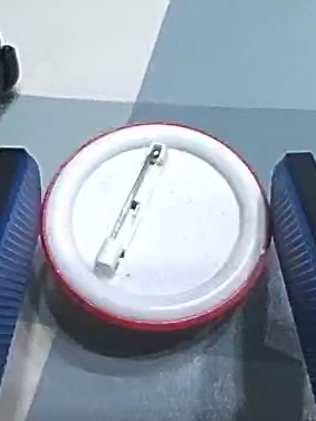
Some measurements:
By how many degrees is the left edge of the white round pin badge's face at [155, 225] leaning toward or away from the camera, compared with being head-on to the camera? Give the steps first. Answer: Normal (right, down, forward): (-0.06, -0.37, -0.93)
Result: 4 degrees away from the camera
